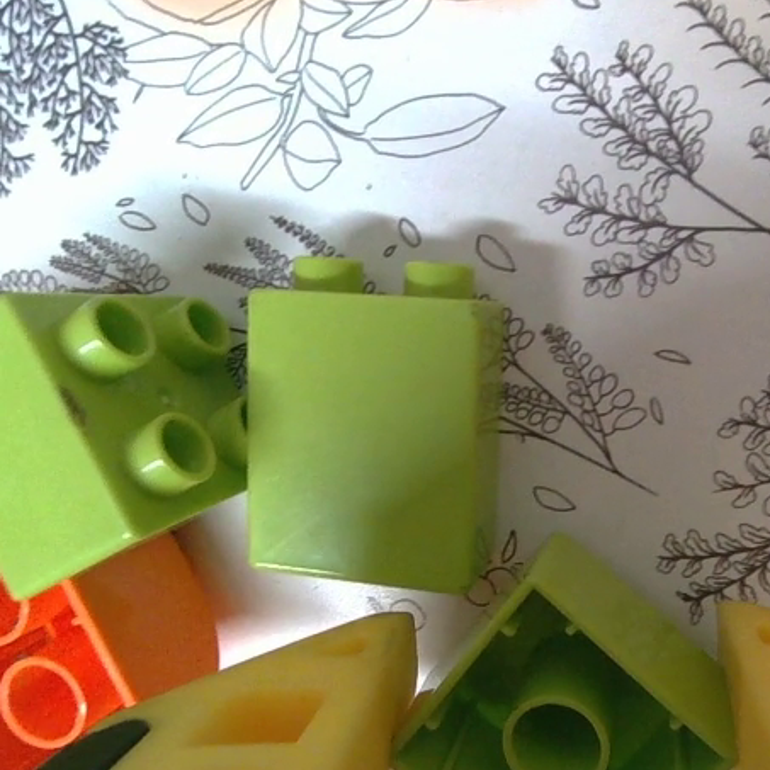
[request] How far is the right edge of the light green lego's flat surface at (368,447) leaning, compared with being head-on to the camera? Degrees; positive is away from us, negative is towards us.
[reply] -22
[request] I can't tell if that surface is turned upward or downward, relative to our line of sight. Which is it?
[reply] downward
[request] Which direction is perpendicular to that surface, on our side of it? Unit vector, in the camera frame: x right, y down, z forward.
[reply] [-0.35, 0.13, -0.93]
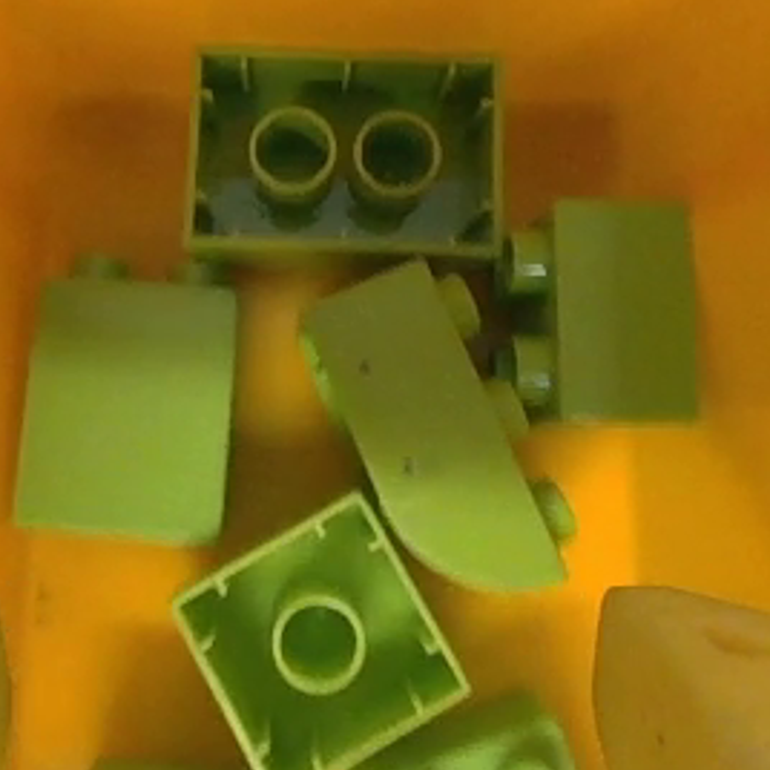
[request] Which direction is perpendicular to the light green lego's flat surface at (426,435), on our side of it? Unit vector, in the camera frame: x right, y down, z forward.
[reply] [0.06, -0.03, -1.00]
